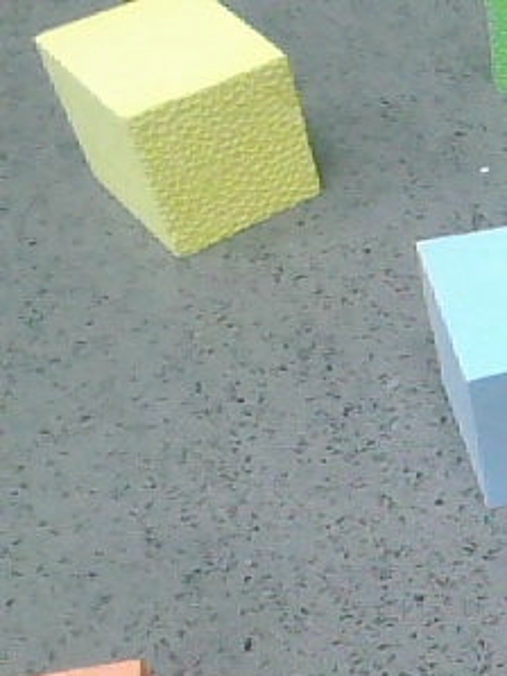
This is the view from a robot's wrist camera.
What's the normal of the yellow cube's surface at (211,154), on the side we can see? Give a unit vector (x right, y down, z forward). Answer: (0.49, 0.53, -0.69)
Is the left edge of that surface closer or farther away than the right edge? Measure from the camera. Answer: closer
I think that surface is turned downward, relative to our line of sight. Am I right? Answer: yes
